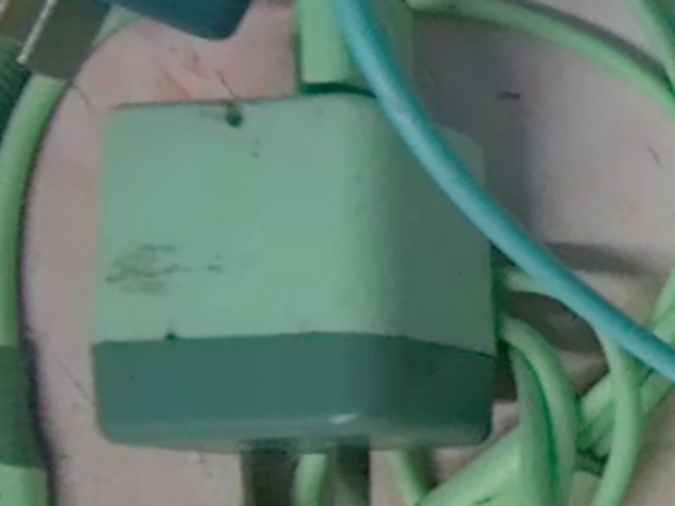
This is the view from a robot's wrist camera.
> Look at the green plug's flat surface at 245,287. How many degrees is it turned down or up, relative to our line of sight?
14 deg up
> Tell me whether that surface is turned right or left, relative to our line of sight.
left
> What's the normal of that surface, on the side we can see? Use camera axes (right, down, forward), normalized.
(-0.65, -0.20, -0.74)
